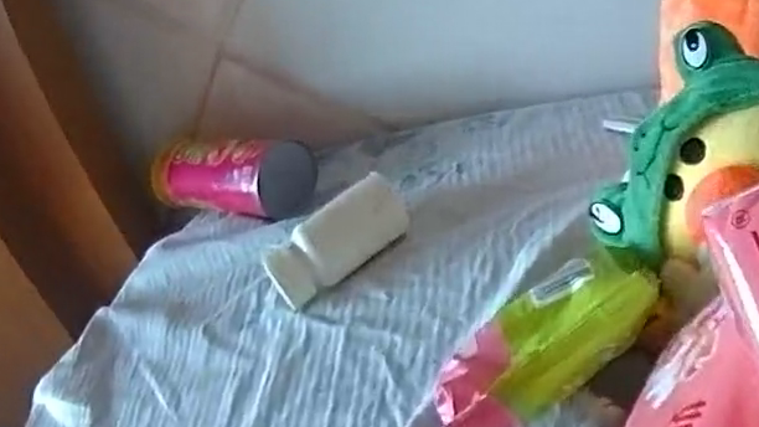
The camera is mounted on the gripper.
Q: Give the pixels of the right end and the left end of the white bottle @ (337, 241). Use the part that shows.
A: (399, 196) and (276, 288)
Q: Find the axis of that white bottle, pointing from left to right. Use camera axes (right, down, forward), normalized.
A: [0.82, -0.54, 0.19]
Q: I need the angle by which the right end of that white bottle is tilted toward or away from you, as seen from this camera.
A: Away by 7°
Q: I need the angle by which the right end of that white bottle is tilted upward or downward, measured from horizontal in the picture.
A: Up by 37°
